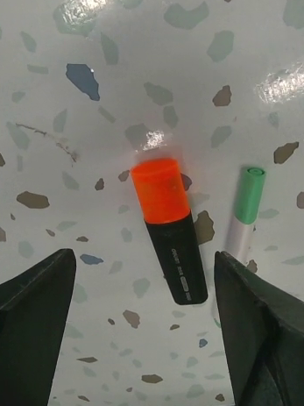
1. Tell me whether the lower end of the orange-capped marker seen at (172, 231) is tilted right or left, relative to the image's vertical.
Right
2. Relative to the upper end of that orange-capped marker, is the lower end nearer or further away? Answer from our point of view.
Further away
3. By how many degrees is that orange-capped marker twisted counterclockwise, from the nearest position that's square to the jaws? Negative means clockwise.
13
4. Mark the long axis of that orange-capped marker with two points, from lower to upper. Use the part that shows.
(190, 306) and (154, 159)
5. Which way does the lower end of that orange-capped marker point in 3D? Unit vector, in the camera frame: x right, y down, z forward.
[0.22, 0.82, 0.52]
